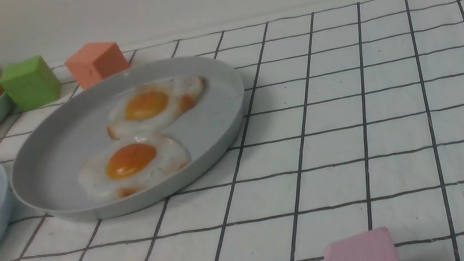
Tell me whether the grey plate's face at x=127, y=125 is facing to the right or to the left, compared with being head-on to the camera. Left.
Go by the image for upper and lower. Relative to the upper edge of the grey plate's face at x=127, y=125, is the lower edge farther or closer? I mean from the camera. Closer.
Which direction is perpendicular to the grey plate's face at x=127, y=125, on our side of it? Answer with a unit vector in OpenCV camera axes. [-0.41, -0.73, -0.54]
